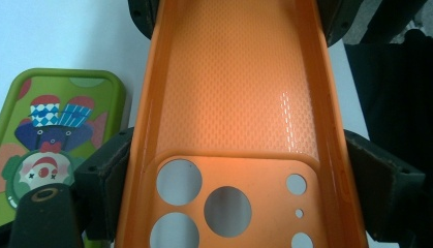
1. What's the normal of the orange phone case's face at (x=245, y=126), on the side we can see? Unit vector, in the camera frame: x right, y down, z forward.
(0.03, -0.36, -0.93)
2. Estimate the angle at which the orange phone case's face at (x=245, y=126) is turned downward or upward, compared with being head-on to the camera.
21° up
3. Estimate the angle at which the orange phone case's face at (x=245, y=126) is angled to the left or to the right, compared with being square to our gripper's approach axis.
2° right
